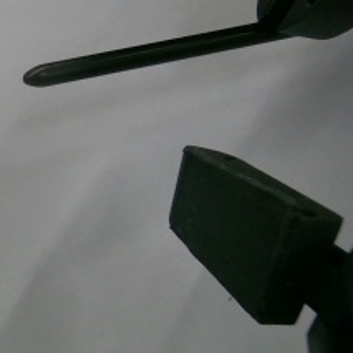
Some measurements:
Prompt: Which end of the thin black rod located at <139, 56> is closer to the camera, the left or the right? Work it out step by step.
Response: Ends: left <24, 80>; right <286, 26>
Axis, right to left (right, down, forward): x=-0.85, y=0.21, z=-0.49
Result: Left

